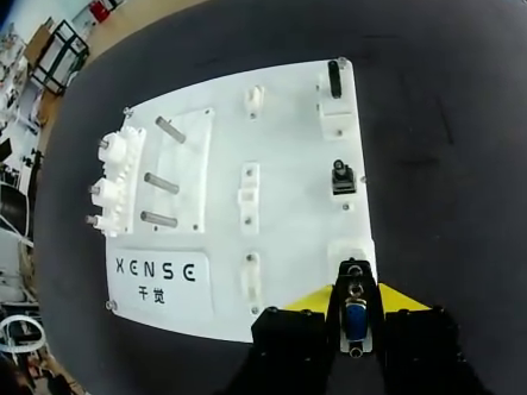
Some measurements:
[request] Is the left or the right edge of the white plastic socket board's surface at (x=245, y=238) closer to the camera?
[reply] Right.
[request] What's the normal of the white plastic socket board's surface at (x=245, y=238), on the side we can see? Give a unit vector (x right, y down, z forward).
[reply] (-0.30, -0.21, -0.93)
